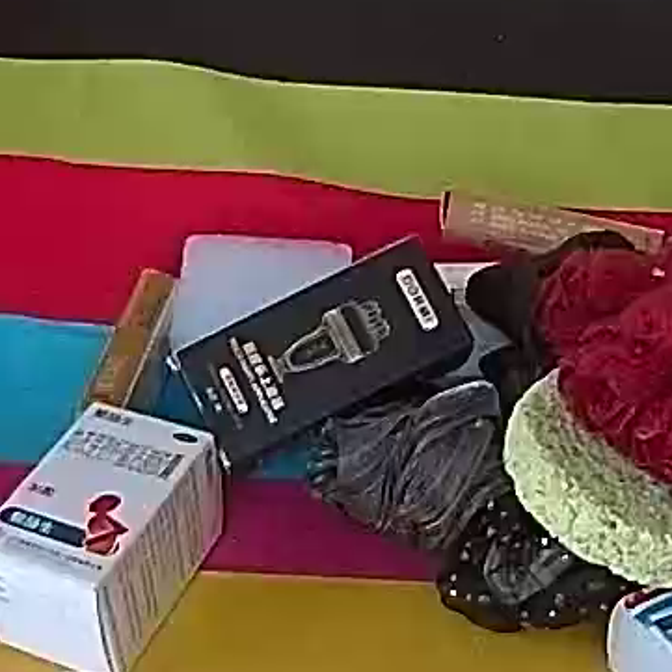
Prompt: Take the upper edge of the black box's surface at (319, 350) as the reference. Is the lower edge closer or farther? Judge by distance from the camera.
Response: closer

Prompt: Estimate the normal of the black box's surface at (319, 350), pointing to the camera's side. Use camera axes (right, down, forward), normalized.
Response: x=0.01, y=-0.26, z=-0.97

